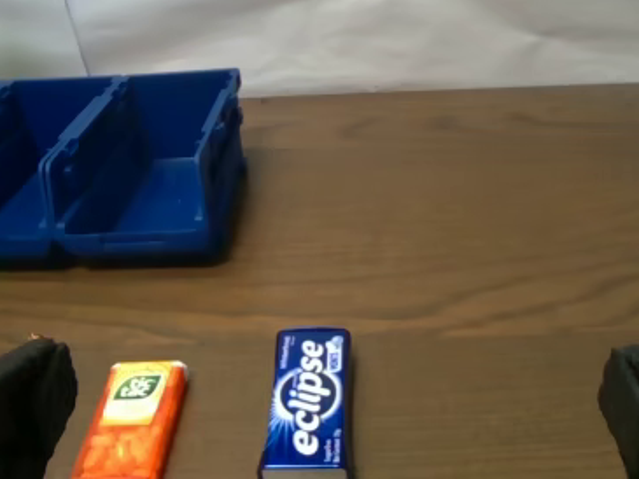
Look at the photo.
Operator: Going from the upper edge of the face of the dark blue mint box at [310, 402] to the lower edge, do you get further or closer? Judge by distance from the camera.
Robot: closer
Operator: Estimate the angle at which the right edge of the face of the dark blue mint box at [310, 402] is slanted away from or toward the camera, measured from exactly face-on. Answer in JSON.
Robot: {"direction": "toward", "degrees": 4}
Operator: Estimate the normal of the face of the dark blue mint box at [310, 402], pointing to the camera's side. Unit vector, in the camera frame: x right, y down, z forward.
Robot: (-0.05, -0.78, -0.63)
